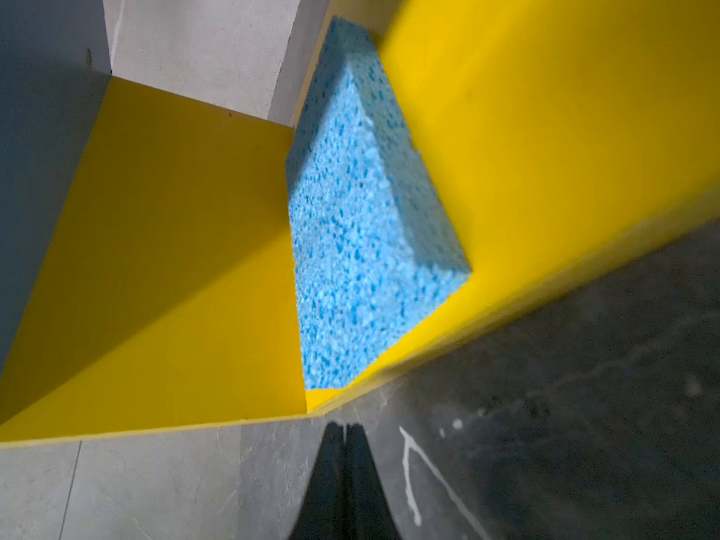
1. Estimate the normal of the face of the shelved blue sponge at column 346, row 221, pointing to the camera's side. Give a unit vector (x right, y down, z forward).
[-0.87, -0.08, -0.48]
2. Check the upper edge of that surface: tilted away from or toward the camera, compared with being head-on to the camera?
away
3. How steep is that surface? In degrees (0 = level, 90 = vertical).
1°
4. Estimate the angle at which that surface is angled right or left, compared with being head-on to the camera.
left by 65°
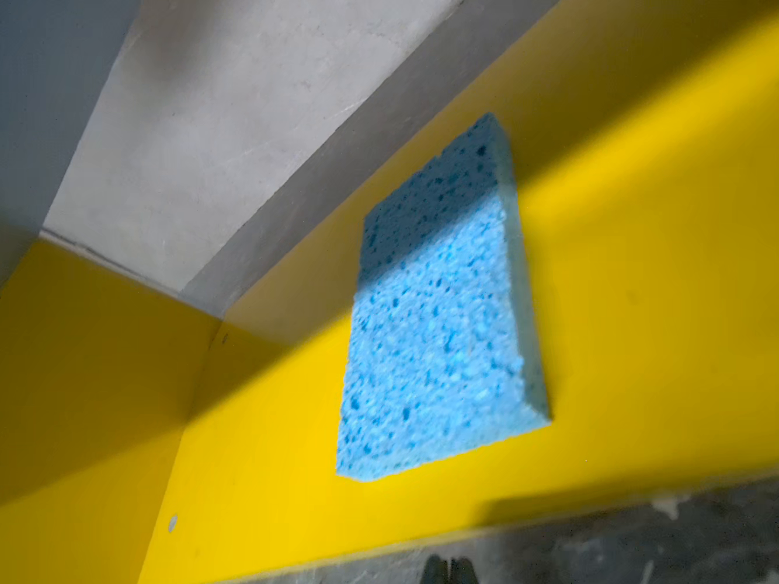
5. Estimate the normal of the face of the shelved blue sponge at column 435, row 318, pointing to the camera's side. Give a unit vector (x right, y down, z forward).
[-0.73, -0.46, -0.51]
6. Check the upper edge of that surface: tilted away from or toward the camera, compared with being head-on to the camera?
away
